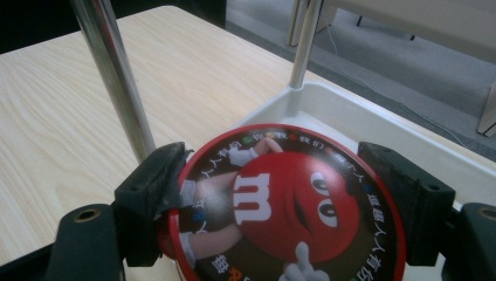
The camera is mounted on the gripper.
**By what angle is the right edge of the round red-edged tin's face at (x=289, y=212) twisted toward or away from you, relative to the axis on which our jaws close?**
Away from me by 4°.

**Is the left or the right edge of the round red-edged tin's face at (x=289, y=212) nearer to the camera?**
The left edge.

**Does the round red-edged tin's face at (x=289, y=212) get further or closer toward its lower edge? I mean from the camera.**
Closer.

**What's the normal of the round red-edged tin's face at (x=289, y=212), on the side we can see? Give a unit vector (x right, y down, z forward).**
x=0.07, y=-0.62, z=-0.78

